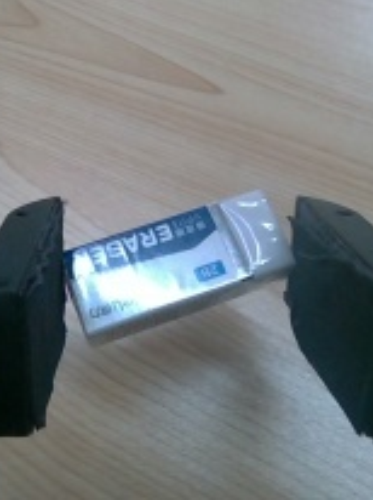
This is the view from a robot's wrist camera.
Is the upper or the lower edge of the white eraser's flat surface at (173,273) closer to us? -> lower
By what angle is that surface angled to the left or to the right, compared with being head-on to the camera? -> right by 5 degrees
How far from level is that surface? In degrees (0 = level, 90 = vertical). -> 7 degrees
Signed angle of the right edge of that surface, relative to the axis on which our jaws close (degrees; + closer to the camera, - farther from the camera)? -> 0
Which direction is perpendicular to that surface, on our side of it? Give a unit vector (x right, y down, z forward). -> (0.10, -0.28, -0.96)
